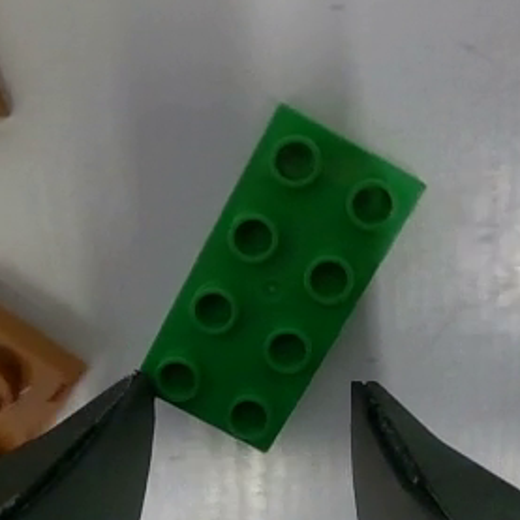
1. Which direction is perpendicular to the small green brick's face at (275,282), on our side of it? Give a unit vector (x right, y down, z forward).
(-0.07, 0.13, -0.99)
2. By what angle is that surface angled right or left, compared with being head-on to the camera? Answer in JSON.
{"direction": "left", "degrees": 3}
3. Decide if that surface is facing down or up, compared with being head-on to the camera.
Down
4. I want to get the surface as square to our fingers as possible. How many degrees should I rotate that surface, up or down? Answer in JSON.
{"turn": "down", "degrees": 39}
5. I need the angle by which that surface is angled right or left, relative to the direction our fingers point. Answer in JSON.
{"direction": "left", "degrees": 3}
